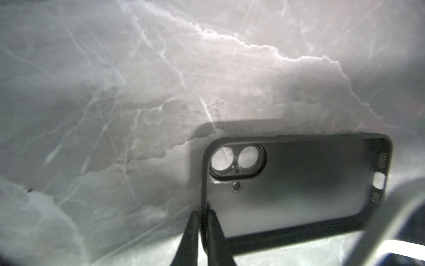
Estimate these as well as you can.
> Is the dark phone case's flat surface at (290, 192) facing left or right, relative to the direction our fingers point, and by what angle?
11 degrees right
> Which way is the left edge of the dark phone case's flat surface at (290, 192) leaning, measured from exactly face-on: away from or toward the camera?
Toward the camera
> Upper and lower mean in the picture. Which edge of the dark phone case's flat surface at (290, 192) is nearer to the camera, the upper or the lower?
The upper edge
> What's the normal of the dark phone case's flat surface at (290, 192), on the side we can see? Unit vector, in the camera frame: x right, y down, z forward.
(0.25, 0.15, -0.96)
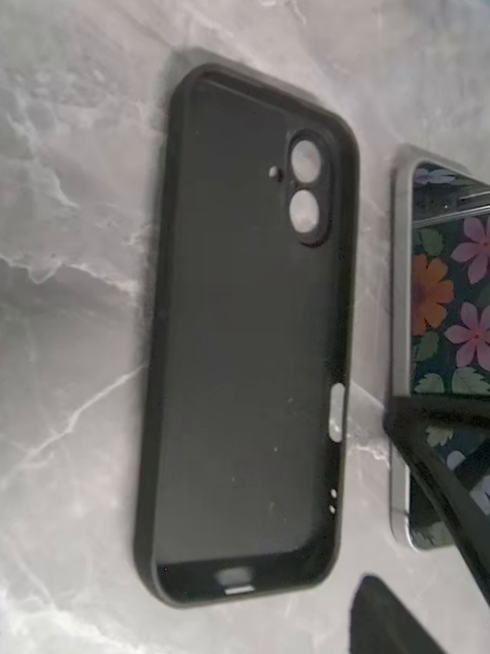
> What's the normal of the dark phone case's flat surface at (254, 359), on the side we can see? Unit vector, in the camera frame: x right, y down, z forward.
(0.63, -0.03, -0.78)
